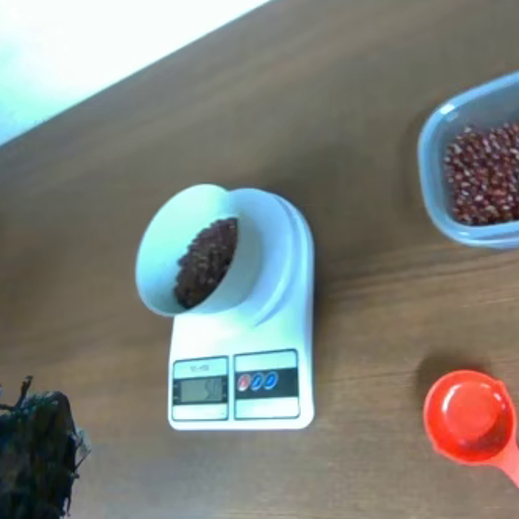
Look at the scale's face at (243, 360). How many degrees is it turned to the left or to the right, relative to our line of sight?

Left by 38°.

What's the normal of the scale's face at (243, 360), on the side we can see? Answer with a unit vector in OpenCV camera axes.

x=-0.59, y=-0.18, z=-0.78

